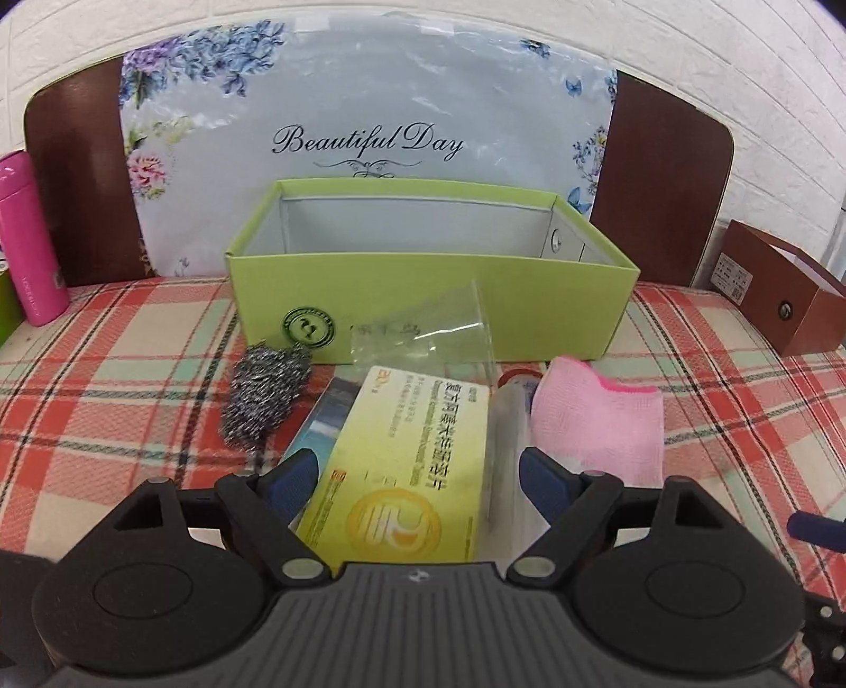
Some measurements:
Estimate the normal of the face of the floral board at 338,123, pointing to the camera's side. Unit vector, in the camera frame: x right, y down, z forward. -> [0.14, 0.61, -0.78]
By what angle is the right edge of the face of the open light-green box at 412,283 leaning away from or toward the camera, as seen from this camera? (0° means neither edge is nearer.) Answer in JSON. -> {"direction": "away", "degrees": 6}
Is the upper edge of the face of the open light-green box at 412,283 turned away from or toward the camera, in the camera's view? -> toward
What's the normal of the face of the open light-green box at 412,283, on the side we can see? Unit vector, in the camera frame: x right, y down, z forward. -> [0.11, 0.65, -0.75]
